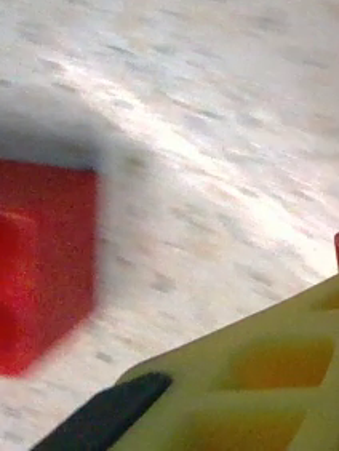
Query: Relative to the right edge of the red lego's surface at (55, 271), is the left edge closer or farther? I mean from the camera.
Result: Closer
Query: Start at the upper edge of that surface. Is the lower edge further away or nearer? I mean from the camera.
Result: Further away
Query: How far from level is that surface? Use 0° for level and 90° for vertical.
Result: 89 degrees
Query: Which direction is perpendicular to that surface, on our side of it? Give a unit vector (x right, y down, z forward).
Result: [0.89, 0.18, -0.42]
